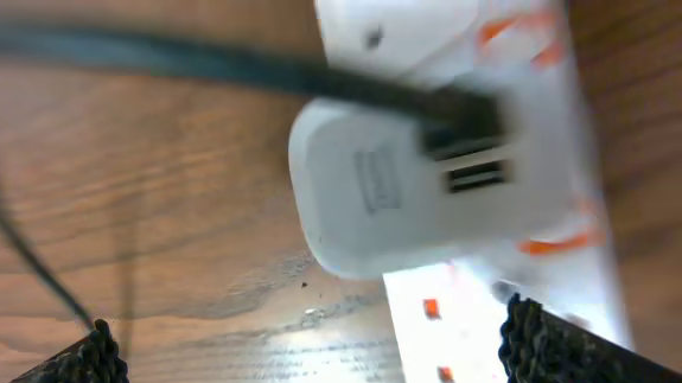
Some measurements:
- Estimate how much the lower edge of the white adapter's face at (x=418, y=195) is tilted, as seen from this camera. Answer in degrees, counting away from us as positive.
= 4
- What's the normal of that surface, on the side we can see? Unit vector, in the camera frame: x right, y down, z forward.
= (-0.21, 0.05, -0.98)
